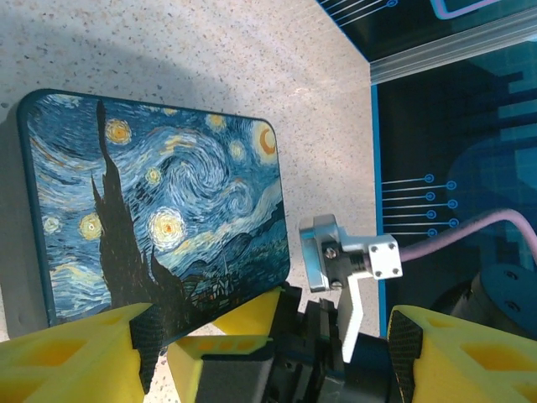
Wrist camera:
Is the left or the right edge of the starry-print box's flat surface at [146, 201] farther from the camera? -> Right
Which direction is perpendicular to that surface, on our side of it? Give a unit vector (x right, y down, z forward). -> [0.79, -0.05, -0.61]
